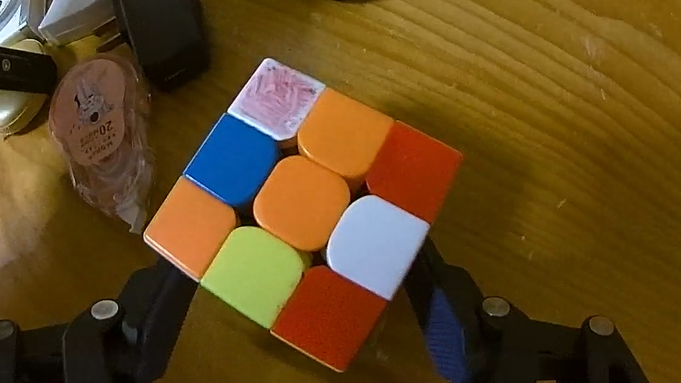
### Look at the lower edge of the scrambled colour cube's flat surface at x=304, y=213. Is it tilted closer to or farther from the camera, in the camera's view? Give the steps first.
Normal (right, down, forward): x=0.01, y=-0.23, z=-0.97
Result: closer

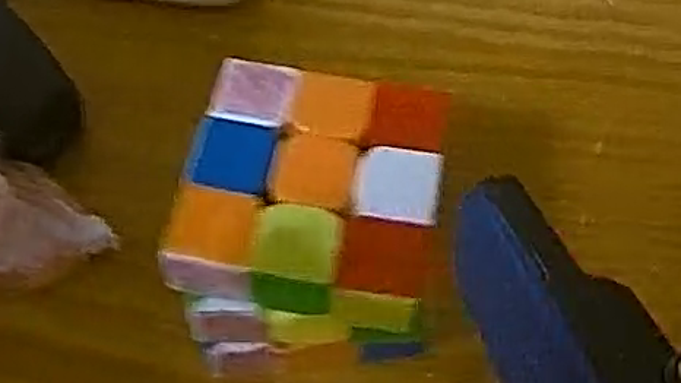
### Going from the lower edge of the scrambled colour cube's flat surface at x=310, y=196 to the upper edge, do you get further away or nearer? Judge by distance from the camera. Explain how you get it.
Normal (right, down, forward): x=0.04, y=-0.50, z=-0.86
Result: further away

